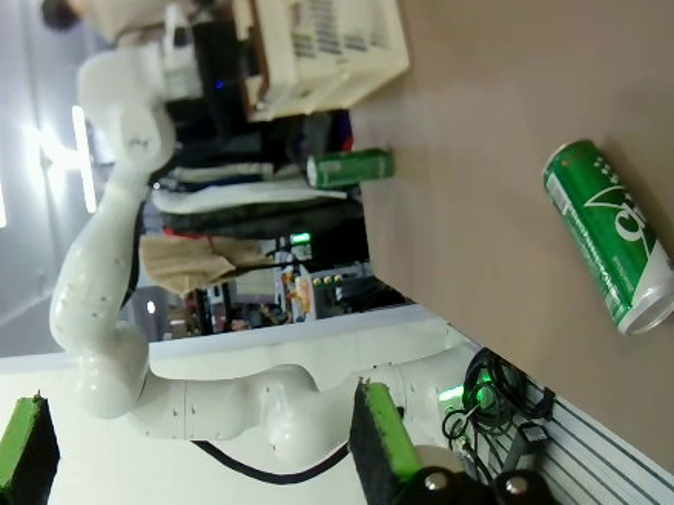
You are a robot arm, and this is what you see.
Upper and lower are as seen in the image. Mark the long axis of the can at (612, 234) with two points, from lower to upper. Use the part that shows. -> (656, 325) and (561, 147)
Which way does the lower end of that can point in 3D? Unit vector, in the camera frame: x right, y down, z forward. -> (0.19, 0.79, -0.59)
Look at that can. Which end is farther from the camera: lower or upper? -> upper
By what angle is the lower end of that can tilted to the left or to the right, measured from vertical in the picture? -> 28° right
